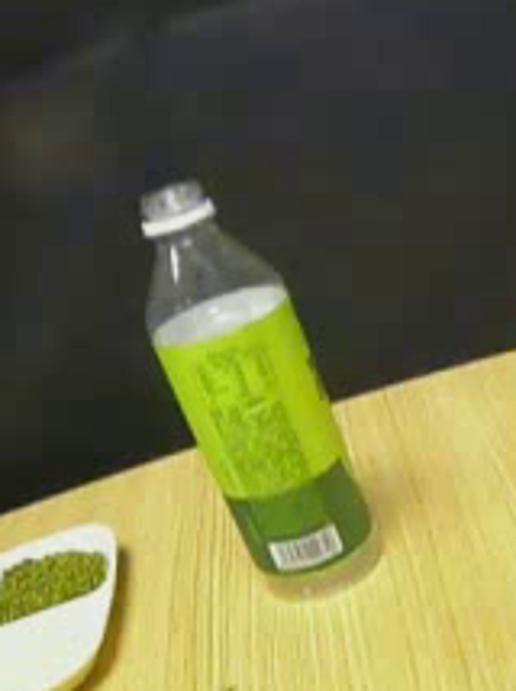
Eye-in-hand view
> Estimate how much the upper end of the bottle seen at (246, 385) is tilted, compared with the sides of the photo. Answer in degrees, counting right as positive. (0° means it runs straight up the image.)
-22
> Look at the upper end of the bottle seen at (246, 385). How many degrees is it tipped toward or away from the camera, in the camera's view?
10 degrees toward
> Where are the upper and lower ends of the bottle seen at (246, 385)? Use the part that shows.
(166, 185) and (329, 586)
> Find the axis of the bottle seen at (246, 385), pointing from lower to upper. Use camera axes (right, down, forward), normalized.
(-0.33, -0.93, -0.13)
